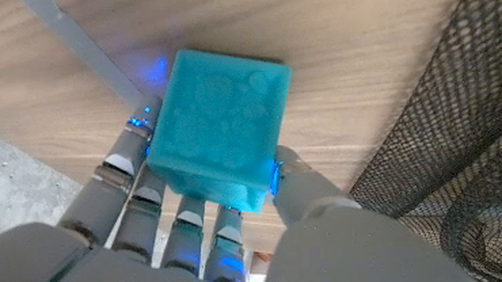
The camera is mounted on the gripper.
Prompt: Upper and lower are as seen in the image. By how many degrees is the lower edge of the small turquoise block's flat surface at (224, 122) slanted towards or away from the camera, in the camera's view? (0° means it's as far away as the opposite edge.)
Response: towards the camera by 25°

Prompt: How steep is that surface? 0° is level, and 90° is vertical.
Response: 82°

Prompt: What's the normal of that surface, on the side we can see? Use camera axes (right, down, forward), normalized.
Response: (0.07, -0.37, -0.93)

